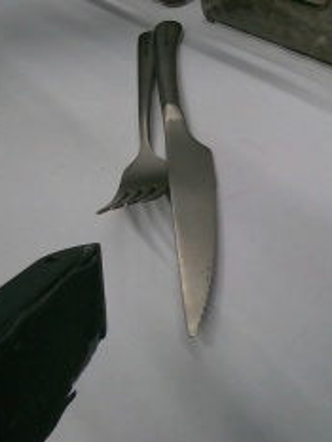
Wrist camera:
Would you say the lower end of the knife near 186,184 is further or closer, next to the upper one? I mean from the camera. closer
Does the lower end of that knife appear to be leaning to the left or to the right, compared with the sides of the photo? right
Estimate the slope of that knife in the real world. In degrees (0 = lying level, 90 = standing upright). 1 degree
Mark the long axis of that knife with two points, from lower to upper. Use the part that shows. 210,332 and 161,22
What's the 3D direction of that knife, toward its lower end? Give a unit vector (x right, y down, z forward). [0.08, 0.74, -0.67]
